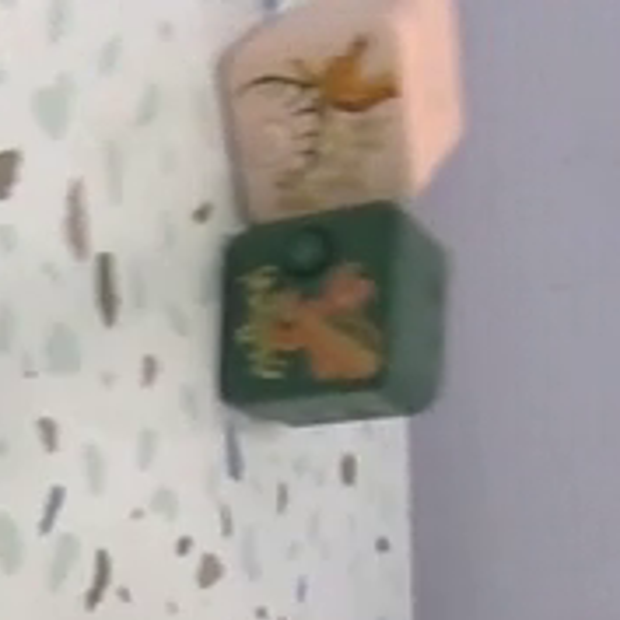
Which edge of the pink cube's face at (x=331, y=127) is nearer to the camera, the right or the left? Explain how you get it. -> Normal (right, down, forward): (-0.26, 0.23, -0.94)
Result: The right edge
